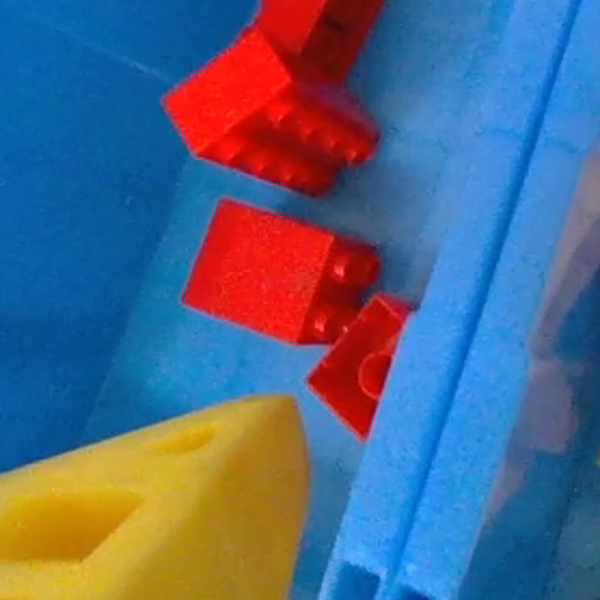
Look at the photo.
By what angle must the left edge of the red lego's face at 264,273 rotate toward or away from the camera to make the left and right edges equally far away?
turn it toward the camera by 27°
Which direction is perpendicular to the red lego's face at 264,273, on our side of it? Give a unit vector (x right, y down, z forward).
[-0.42, -0.05, -0.91]
